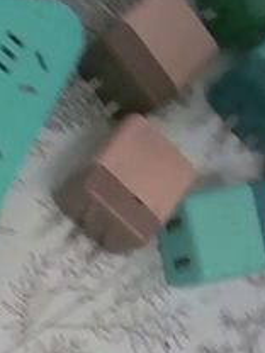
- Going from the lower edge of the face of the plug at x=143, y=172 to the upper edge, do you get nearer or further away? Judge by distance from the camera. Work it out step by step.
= Normal (right, down, forward): [0.60, -0.26, -0.76]
Result: further away
